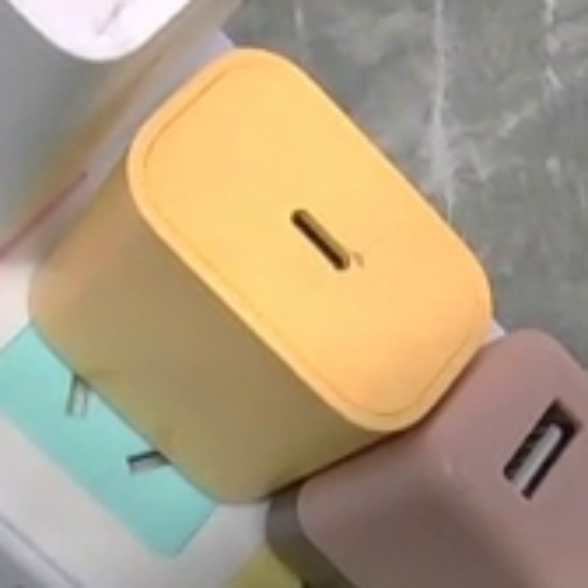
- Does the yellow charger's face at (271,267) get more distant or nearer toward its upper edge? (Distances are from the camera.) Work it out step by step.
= Normal (right, down, forward): (0.40, -0.31, -0.86)
Result: More distant
